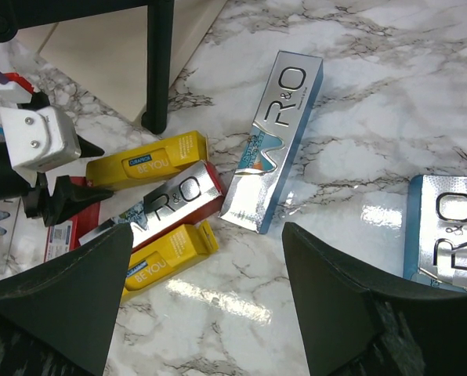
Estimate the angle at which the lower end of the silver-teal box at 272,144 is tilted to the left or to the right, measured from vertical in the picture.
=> 18° to the left
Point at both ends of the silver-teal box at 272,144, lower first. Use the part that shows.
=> 244,227 and 302,52
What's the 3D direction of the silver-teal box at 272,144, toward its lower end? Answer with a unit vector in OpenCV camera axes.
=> [-0.32, 0.95, -0.05]
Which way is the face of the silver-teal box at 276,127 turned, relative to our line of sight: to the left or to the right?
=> To the left
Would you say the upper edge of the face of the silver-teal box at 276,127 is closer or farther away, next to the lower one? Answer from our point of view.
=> Farther away
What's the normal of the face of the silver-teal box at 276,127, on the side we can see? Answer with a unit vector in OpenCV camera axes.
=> [-0.32, -0.15, -0.94]
